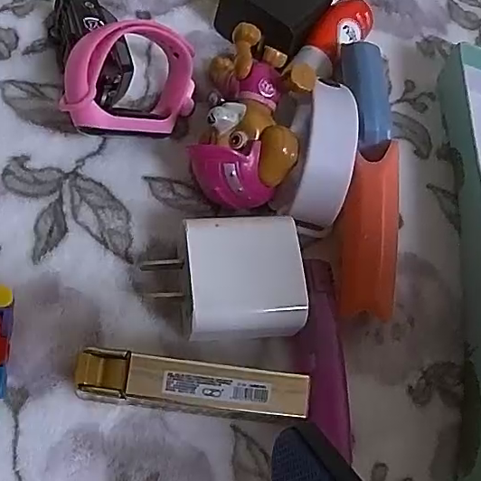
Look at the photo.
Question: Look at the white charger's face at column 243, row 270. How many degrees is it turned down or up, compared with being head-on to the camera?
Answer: up by 21 degrees

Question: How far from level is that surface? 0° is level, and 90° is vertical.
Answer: 2 degrees

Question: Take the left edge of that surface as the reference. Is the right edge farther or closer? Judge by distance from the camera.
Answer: farther

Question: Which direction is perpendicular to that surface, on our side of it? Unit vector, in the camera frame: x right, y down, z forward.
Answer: x=0.21, y=-0.39, z=-0.89

